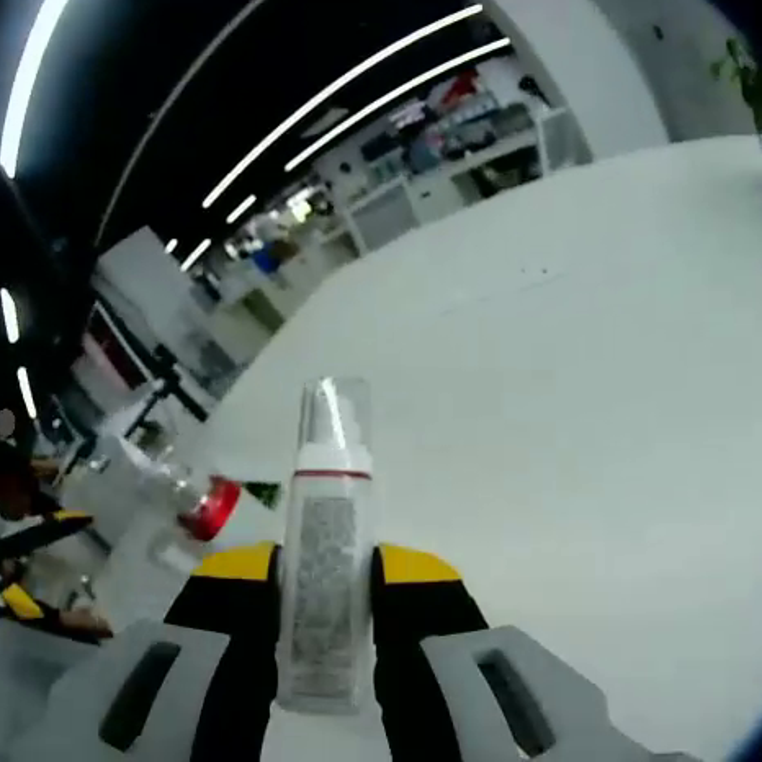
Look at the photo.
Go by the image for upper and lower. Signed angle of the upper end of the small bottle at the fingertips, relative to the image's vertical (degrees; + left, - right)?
-3
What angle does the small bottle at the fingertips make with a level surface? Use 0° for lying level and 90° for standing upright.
21°.
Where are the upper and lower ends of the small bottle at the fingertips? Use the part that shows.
(335, 378) and (318, 713)
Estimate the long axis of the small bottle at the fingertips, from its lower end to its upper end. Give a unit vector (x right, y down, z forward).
(-0.03, -0.83, 0.55)
